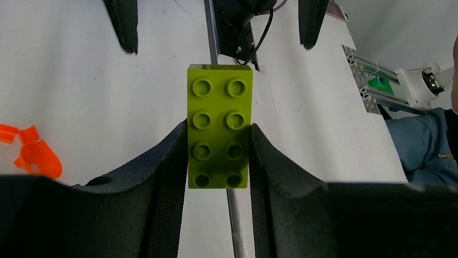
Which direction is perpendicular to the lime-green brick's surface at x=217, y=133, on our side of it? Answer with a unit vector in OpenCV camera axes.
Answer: (0.05, 0.31, -0.95)
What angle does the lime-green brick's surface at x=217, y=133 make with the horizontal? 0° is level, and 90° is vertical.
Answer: 51 degrees
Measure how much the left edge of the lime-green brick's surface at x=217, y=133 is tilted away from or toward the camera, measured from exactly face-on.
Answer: 0 degrees
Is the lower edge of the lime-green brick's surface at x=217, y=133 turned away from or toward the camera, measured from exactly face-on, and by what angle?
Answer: away from the camera by 19 degrees
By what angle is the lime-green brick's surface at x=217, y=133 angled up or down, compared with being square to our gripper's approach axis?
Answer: up by 40 degrees
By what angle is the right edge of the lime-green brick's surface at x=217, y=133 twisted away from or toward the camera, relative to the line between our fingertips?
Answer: away from the camera by 3 degrees
